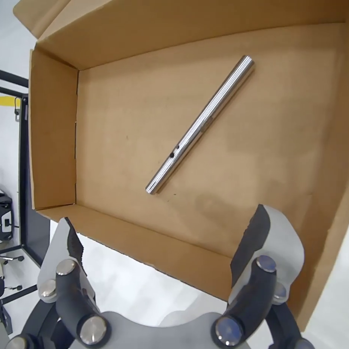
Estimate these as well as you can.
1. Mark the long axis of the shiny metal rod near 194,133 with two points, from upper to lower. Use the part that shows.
251,58 and 148,193
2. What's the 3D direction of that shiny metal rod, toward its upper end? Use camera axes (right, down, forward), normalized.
(0.58, -0.73, -0.37)
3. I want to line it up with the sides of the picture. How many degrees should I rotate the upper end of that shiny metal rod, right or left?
Turn it left by 37 degrees.
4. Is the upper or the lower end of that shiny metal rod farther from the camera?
The lower end.
